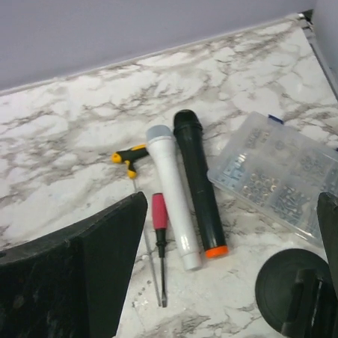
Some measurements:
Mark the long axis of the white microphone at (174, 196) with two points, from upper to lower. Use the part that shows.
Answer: (155, 125) and (194, 269)
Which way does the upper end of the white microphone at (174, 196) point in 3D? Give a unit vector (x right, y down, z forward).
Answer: x=-0.24, y=-0.89, z=0.38
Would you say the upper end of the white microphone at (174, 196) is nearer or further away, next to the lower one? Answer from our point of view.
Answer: Further away.
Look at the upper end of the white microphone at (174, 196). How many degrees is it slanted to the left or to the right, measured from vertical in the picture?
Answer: Left by 15°.
